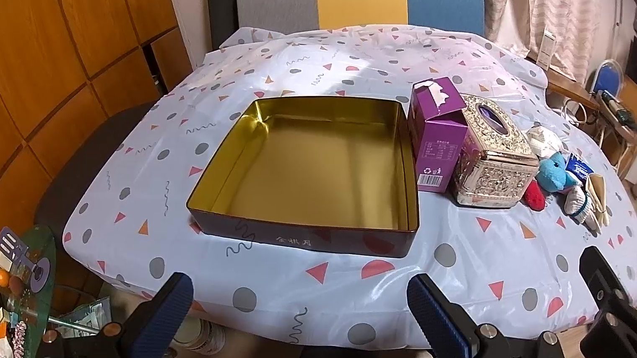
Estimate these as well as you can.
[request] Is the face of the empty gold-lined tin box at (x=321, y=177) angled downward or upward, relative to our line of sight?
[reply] upward
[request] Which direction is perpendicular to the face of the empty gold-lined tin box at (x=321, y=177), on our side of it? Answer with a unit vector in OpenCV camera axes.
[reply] (-0.07, -0.70, -0.71)
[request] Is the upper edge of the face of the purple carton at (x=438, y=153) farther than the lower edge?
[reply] nope
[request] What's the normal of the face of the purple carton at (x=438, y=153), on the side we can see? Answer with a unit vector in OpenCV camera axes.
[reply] (-0.13, 0.69, -0.71)
